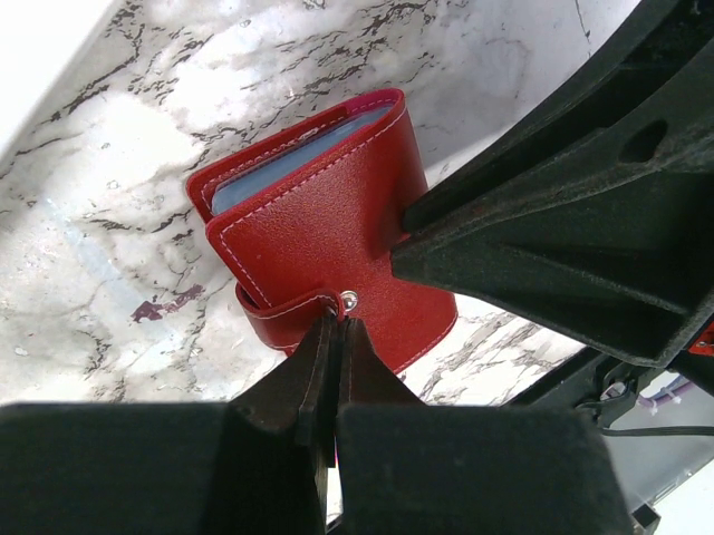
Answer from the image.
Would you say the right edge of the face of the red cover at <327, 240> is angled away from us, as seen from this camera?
yes
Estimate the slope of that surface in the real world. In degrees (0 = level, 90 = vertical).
3 degrees
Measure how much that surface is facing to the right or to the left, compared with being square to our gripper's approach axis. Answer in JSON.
{"direction": "right", "degrees": 30}
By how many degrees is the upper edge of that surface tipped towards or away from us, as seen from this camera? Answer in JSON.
{"direction": "towards", "degrees": 26}
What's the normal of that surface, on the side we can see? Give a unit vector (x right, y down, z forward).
x=0.47, y=0.45, z=-0.76
